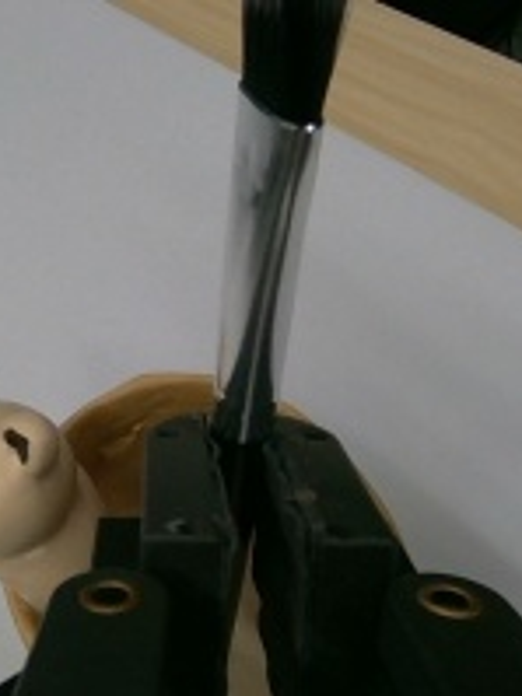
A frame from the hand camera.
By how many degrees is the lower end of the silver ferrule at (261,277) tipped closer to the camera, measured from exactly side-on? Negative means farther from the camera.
-29
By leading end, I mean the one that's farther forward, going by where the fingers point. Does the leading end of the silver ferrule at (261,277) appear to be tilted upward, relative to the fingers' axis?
no
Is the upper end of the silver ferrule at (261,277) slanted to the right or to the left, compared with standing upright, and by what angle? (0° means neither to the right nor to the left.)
11° to the right
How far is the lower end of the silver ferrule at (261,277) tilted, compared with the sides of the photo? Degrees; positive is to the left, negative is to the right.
7
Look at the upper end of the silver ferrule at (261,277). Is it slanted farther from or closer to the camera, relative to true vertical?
farther from the camera
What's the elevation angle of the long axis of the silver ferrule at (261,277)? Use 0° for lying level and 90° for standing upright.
66°
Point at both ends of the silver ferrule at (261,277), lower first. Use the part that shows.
(240,443) and (284,98)
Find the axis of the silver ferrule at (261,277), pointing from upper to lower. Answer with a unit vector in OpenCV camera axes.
x=-0.11, y=0.83, z=0.54
